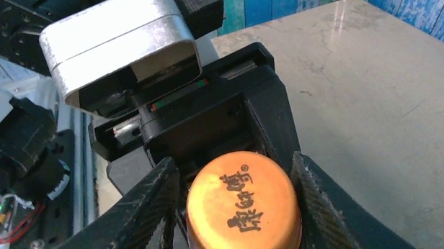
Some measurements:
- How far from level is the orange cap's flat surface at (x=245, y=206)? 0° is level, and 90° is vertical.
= 11°
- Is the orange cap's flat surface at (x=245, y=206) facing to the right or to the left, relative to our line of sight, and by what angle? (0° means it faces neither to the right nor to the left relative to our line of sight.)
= 2° to the left
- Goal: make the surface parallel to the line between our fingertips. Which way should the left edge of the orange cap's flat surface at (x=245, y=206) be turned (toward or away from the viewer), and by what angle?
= Turn it 3° toward the viewer
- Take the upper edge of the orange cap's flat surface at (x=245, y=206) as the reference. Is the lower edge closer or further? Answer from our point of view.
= Closer
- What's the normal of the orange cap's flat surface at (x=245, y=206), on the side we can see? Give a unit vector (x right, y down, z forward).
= x=-0.11, y=-0.47, z=-0.88
